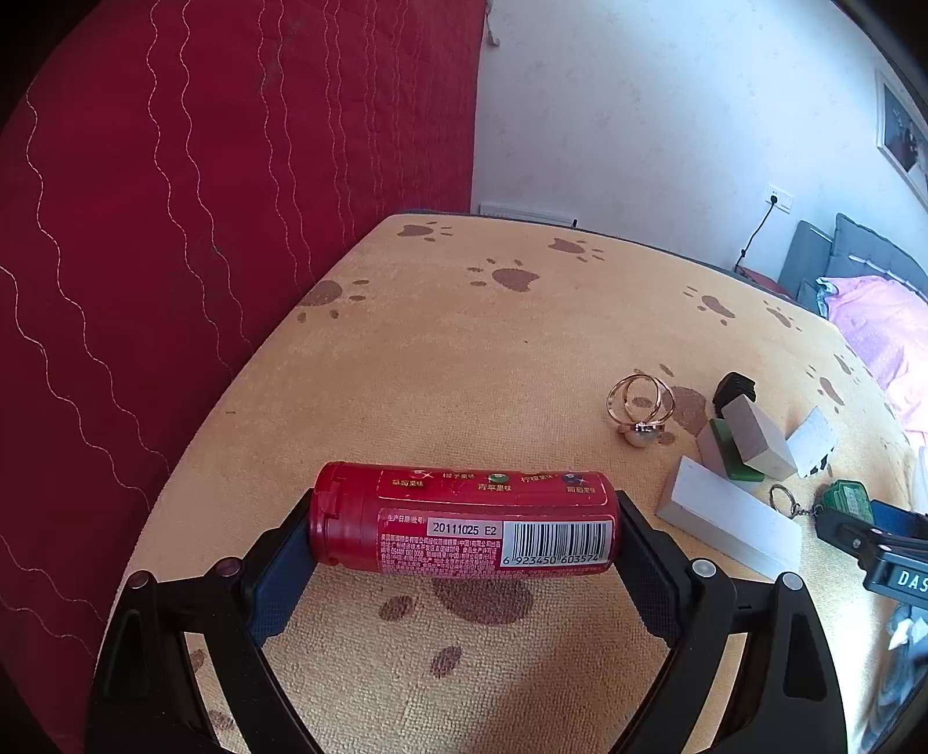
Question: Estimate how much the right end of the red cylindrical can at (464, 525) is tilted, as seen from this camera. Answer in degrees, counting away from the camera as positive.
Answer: 2

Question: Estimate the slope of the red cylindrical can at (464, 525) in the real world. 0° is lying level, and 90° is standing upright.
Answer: 1 degree

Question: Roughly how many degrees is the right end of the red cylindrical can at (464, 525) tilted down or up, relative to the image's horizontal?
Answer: 2 degrees down

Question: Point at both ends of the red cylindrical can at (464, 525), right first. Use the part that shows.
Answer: (619, 522) and (309, 510)

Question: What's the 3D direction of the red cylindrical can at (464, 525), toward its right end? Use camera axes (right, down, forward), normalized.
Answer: x=1.00, y=0.05, z=0.00

